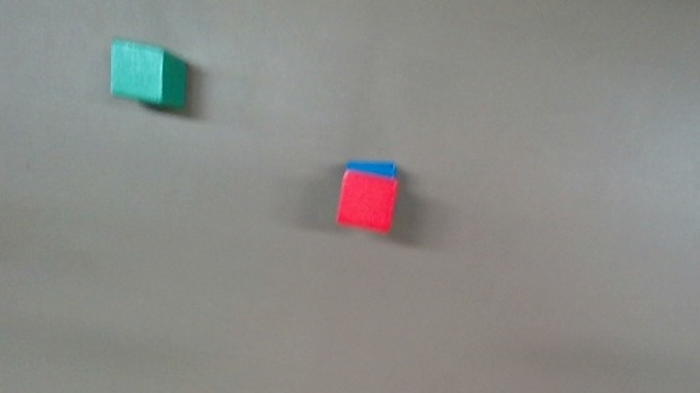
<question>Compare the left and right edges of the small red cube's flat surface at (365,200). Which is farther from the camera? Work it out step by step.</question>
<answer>Normal (right, down, forward): (-0.19, 0.06, -0.98)
Result: Left</answer>
